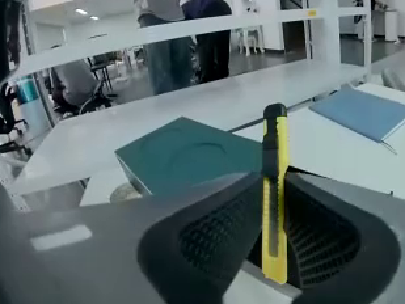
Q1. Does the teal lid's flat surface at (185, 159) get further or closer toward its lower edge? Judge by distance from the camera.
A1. Closer.

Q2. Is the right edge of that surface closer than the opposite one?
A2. Yes.

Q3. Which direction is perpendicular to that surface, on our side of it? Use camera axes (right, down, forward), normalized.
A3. [-0.26, -0.79, -0.56]

